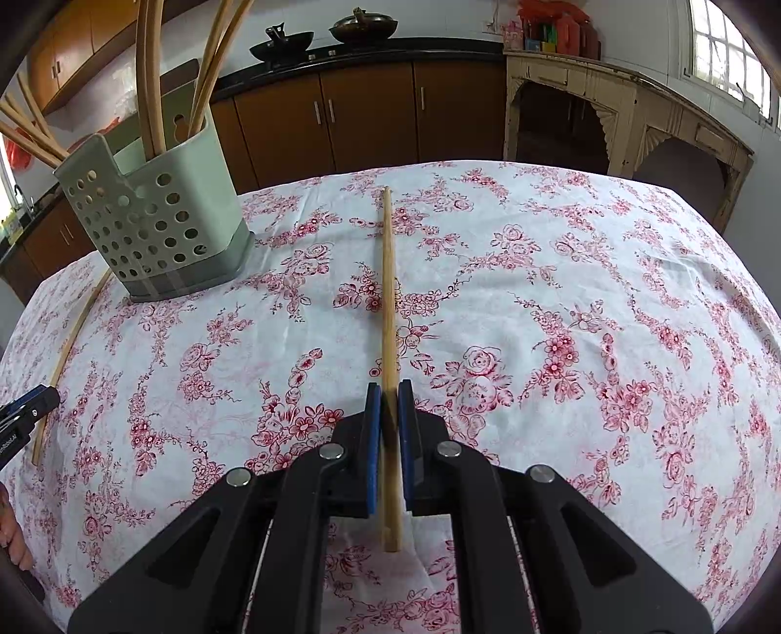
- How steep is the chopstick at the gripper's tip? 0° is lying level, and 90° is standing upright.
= 0 degrees
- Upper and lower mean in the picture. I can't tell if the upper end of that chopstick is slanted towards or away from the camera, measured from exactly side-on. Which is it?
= away from the camera
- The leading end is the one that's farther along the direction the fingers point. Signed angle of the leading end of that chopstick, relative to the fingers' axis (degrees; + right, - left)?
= -1
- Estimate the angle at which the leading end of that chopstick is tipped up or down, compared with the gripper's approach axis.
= up by 35 degrees
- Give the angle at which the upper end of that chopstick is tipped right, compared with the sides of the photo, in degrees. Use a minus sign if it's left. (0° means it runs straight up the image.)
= -1
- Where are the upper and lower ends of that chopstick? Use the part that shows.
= <387, 186> and <392, 551>
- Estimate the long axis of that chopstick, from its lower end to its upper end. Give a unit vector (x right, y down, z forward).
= (-0.01, -0.76, 0.65)
